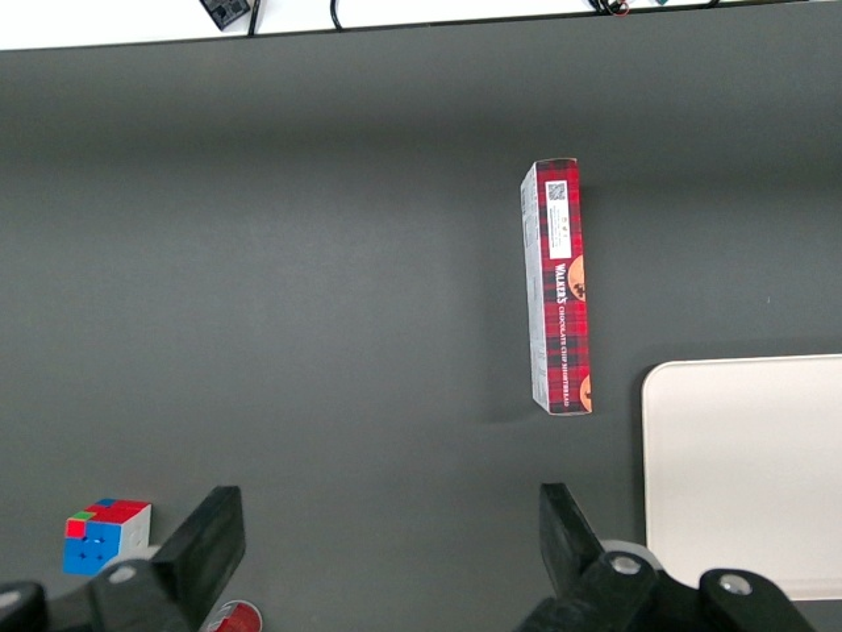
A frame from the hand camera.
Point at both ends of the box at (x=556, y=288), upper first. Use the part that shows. (x=553, y=159) and (x=559, y=414)
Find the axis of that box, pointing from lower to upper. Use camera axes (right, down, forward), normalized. x=-0.03, y=-1.00, z=-0.02
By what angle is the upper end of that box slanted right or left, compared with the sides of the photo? Left by 1 degree.
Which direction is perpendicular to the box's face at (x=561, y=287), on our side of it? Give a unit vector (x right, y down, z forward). x=-0.04, y=-0.01, z=-1.00
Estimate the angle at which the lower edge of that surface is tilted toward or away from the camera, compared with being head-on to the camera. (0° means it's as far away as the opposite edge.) Toward by 4 degrees.
